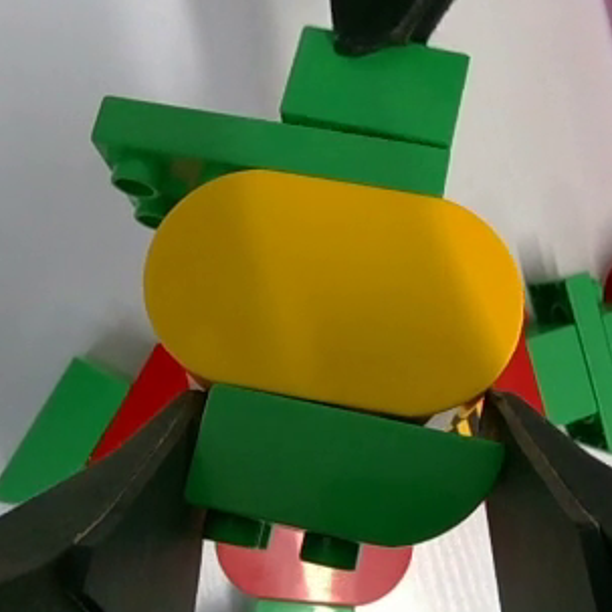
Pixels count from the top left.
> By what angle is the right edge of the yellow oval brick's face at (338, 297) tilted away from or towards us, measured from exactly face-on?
0°.
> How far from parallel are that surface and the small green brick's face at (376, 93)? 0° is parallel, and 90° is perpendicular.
2°.
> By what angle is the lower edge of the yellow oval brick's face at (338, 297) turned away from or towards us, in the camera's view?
Towards us by 12°.
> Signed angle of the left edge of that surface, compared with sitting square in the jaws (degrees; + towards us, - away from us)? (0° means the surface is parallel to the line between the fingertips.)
1
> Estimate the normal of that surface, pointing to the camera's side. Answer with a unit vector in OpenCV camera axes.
(-0.04, -0.19, -0.98)
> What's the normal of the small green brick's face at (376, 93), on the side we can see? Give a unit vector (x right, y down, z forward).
(-0.08, -0.18, -0.98)
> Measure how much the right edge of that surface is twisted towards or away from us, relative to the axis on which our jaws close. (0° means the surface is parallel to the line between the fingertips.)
Towards us by 1°.
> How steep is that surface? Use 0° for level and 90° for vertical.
16°.
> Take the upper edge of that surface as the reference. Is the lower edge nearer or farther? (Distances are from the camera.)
Nearer.
